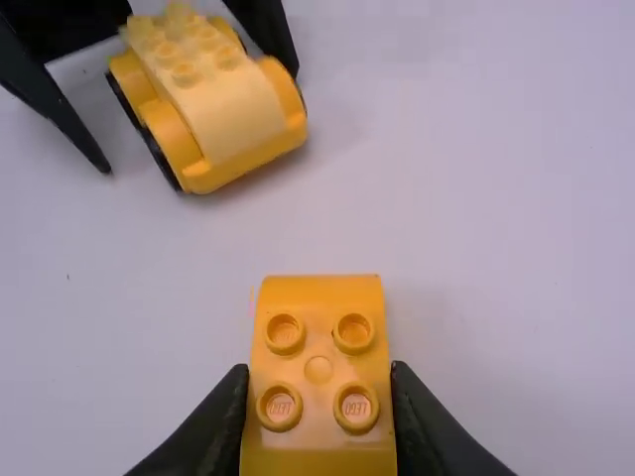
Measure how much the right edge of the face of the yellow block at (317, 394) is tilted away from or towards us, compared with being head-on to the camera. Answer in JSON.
{"direction": "towards", "degrees": 6}
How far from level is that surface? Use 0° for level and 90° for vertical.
6 deg
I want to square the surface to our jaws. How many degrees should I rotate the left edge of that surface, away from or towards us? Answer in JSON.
{"turn": "towards", "degrees": 5}
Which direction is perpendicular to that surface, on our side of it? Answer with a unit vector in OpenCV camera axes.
x=-0.10, y=-0.49, z=-0.86
